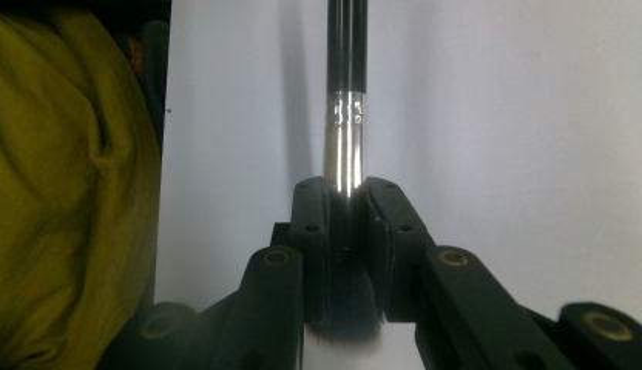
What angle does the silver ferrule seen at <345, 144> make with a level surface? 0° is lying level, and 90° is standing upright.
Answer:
19 degrees.
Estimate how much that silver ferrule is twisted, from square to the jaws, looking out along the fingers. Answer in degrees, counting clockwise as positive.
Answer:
1
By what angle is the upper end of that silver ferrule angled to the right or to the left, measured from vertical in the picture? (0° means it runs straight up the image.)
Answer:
2 degrees to the right.
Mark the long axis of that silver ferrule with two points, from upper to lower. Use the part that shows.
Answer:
<347, 91> and <342, 196>
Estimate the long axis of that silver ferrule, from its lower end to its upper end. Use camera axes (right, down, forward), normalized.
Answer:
(0.03, -0.99, -0.15)
